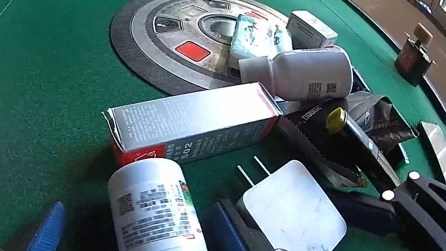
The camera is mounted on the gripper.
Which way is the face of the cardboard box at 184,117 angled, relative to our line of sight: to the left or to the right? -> To the right
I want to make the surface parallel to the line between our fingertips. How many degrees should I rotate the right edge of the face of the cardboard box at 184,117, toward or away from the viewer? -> 0 degrees
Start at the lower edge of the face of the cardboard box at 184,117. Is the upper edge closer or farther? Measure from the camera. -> Farther
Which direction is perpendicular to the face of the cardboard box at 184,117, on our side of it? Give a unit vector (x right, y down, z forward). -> x=0.29, y=-0.58, z=-0.76
